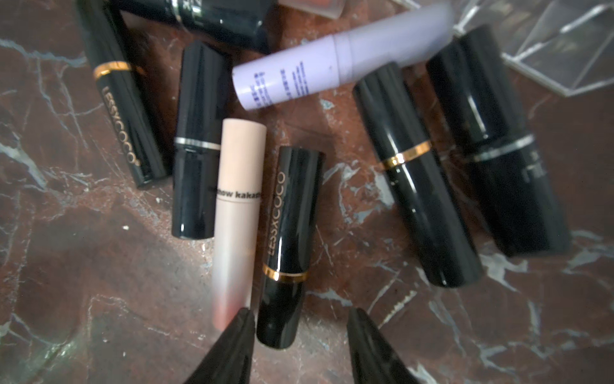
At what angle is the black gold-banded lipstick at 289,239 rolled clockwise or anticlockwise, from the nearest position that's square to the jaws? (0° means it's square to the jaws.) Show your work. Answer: Ends: upper 300,147; lower 275,349
Axis, lower to upper (right, down, forward): [0.14, -0.99, -0.06]
Fingers: [-0.02, -0.44, 0.90]
Result: 8 degrees clockwise
